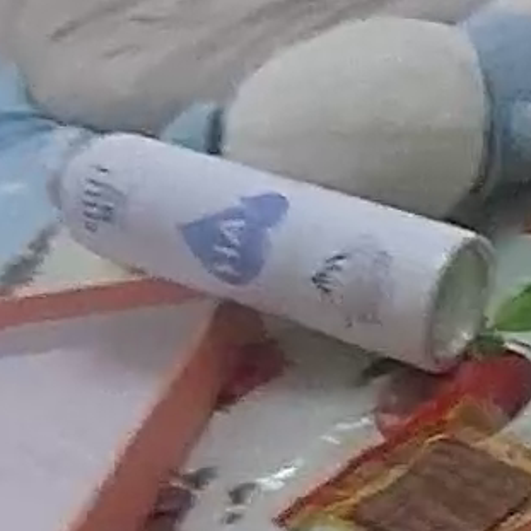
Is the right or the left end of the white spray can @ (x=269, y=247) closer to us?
The right end.
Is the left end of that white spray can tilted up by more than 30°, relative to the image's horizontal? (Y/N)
N
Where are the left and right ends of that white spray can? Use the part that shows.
(x=53, y=176) and (x=486, y=318)
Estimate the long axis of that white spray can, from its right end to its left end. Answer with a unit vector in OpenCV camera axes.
(-0.80, -0.27, 0.53)
